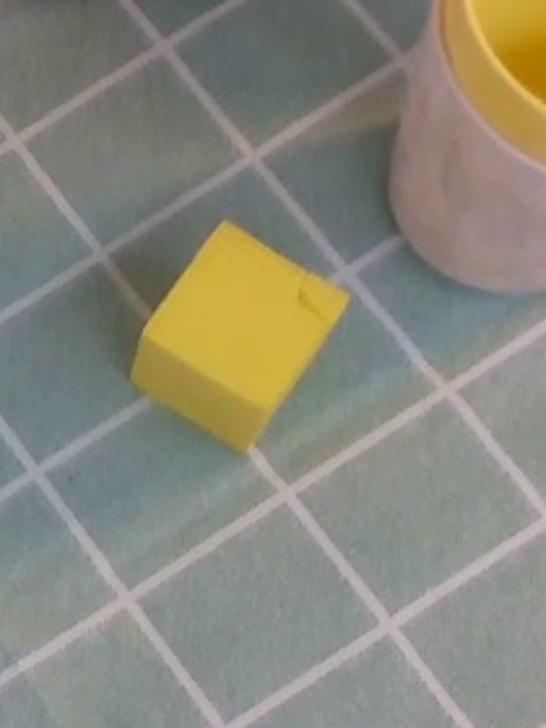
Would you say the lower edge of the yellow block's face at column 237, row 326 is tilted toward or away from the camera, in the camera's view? Toward the camera
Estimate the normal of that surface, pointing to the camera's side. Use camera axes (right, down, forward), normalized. (0.14, -0.31, -0.94)
